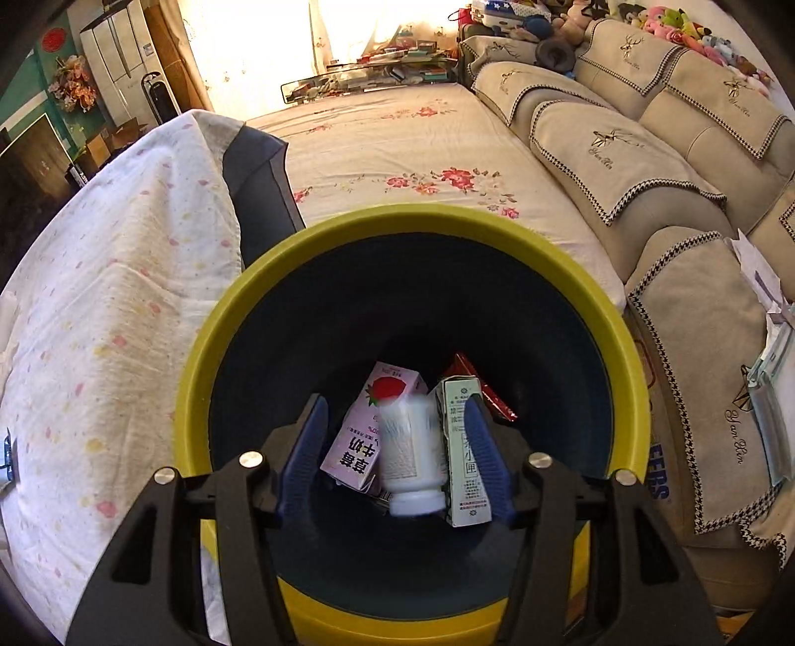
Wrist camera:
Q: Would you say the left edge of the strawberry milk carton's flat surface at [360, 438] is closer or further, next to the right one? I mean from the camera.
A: Further
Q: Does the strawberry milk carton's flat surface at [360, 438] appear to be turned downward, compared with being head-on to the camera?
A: No
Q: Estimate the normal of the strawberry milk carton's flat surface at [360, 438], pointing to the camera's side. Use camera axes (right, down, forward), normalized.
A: [-0.36, -0.56, -0.75]
